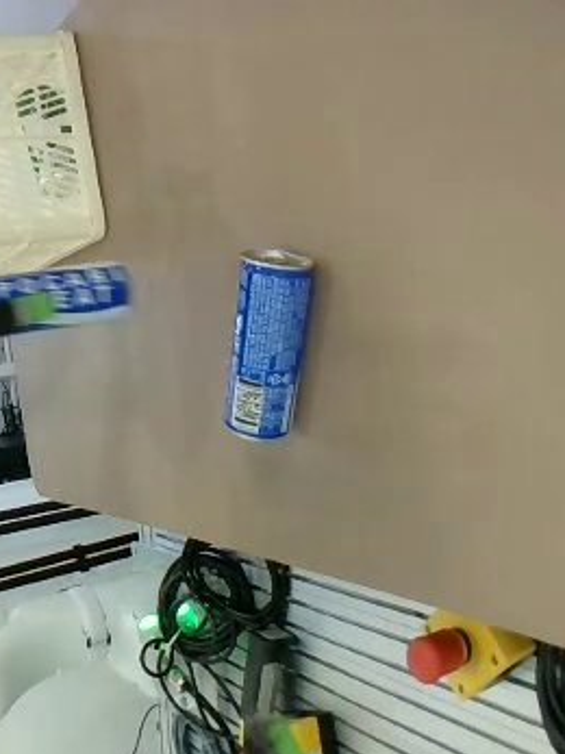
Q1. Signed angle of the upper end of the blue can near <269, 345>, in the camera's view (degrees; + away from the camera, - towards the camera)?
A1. -18

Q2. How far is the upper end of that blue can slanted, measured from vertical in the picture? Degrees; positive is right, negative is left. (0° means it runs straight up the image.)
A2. 8

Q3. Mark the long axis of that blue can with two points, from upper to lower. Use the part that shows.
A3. <281, 250> and <256, 439>

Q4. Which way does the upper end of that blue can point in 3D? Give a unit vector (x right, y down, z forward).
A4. [0.15, -0.93, -0.35]

